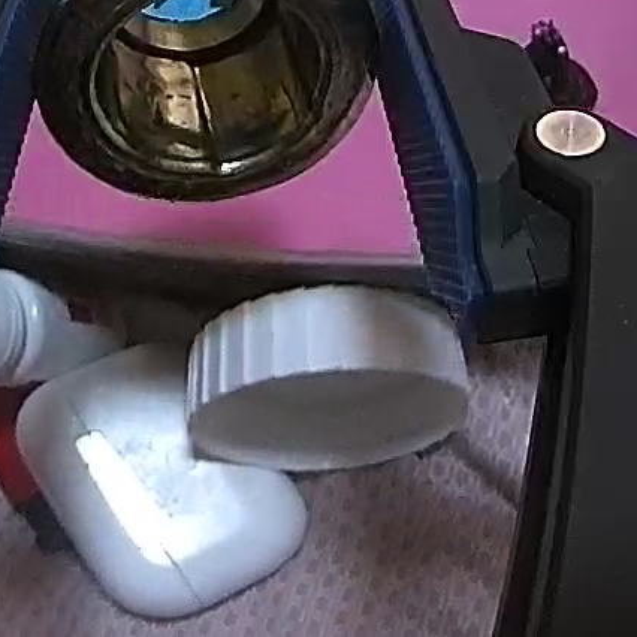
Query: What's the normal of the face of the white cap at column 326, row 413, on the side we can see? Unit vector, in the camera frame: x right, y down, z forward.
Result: x=0.06, y=0.87, z=-0.49
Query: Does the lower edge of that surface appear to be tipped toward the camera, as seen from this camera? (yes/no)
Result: No
